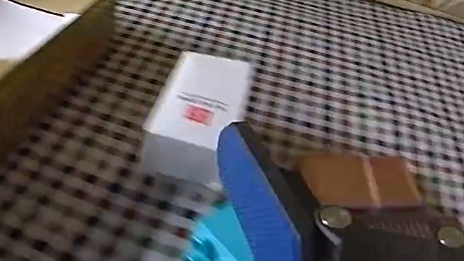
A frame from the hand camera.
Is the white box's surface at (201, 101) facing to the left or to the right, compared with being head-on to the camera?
right

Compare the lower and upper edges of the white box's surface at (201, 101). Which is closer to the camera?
lower

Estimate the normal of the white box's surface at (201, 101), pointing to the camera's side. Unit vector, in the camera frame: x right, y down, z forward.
x=0.18, y=-0.74, z=-0.65

